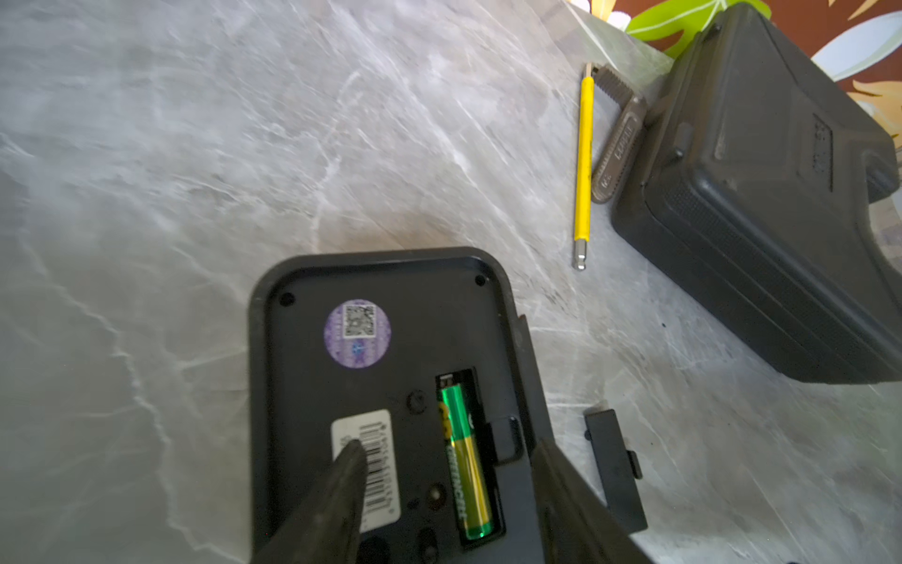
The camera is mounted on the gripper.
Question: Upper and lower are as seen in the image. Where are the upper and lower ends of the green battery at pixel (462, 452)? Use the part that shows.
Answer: (448, 381) and (478, 539)

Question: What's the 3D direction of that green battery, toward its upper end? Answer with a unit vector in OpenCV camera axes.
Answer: x=-0.21, y=-0.94, z=0.26

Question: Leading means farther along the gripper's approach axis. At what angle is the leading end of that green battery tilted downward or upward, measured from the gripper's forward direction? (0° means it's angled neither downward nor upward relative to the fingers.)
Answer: Up by 47 deg.

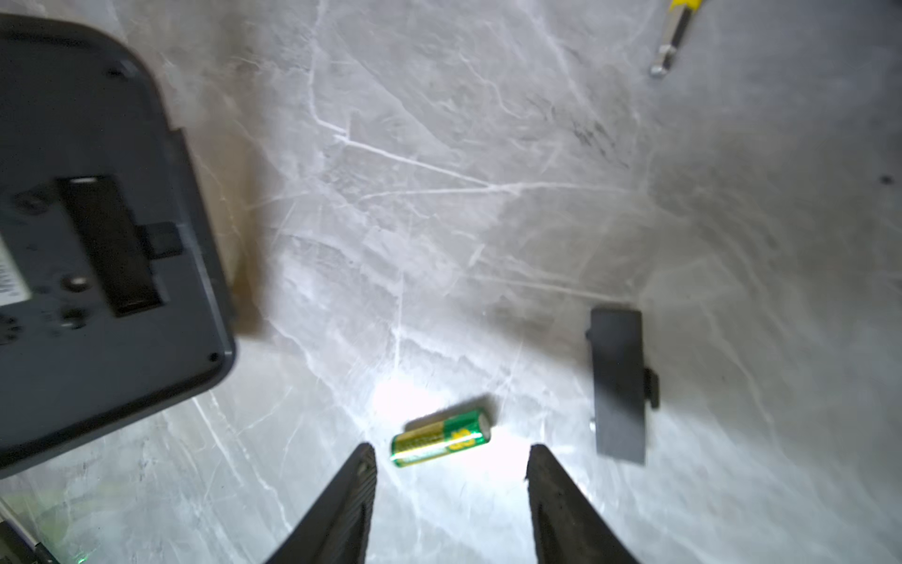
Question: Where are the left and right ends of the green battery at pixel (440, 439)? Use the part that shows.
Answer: (390, 456) and (488, 423)

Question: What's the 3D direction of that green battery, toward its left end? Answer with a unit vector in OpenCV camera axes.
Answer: x=-0.85, y=0.41, z=0.32

